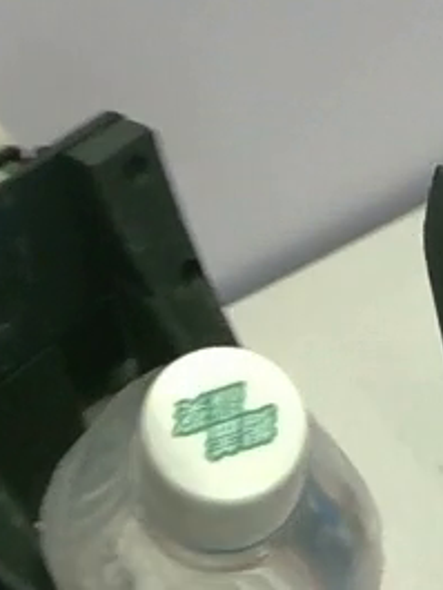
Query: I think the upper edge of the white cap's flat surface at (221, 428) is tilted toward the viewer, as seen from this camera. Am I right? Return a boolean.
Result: False
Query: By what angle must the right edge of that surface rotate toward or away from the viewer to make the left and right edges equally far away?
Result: Turn it toward the viewer by 2°
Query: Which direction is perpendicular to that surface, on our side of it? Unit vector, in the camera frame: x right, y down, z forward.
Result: x=0.03, y=-0.44, z=-0.90
